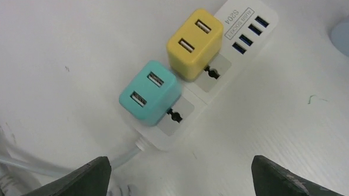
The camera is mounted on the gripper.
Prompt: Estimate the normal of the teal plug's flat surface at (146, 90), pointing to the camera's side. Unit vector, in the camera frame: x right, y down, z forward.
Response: (-0.10, -0.18, -0.98)

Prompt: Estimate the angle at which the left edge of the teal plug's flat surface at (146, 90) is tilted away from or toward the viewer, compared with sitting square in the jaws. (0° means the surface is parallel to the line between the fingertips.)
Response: 4 deg away

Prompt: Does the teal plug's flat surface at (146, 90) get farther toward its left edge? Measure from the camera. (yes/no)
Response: Yes

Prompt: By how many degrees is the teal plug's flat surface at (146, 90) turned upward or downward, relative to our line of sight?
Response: 12 deg up

